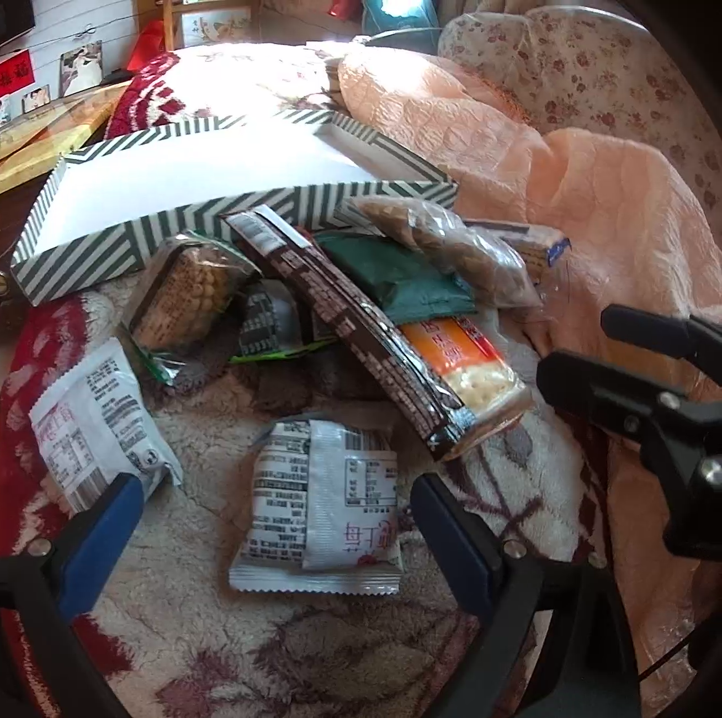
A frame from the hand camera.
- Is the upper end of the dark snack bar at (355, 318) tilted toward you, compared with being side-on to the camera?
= no
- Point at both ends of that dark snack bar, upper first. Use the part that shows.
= (237, 206) and (461, 441)
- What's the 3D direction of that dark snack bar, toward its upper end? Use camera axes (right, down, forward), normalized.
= [-0.65, -0.72, 0.25]
